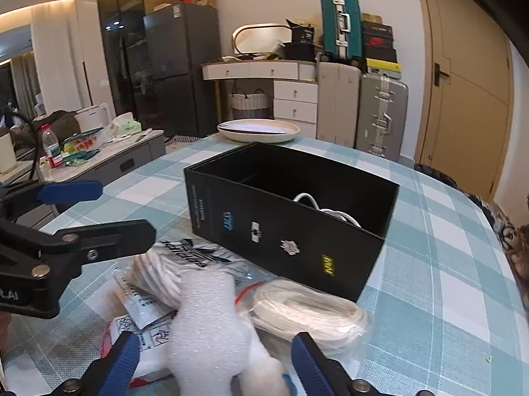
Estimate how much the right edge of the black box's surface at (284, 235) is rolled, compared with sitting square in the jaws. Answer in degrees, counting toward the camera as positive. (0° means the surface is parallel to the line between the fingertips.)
42
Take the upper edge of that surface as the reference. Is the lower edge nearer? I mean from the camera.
No.
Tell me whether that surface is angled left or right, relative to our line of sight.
Left.
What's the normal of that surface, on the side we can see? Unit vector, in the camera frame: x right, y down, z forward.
x=-0.55, y=0.36, z=-0.75
